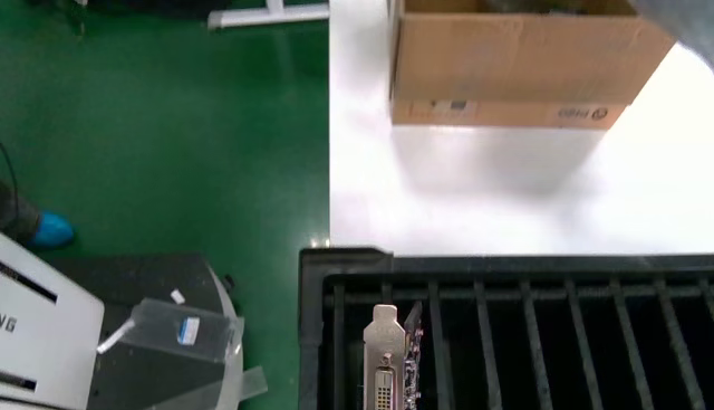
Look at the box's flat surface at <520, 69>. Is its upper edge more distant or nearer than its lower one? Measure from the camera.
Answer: nearer
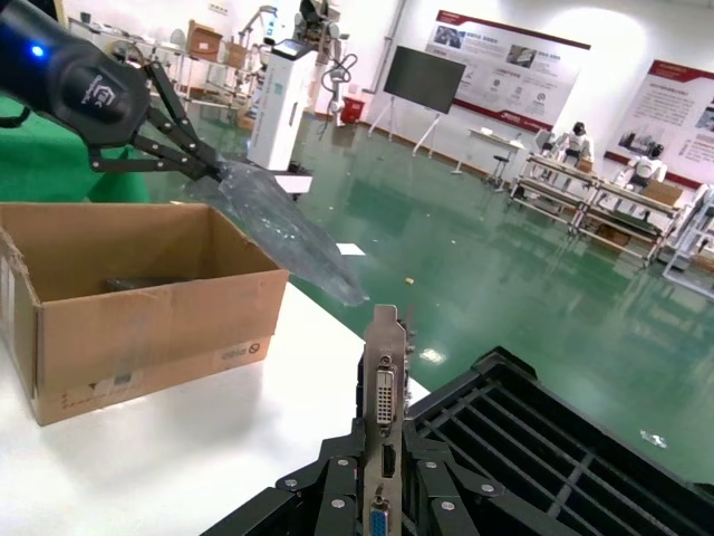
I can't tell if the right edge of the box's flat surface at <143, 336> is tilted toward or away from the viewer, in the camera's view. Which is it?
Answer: away from the viewer
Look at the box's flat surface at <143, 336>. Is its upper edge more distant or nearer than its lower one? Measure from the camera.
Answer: nearer
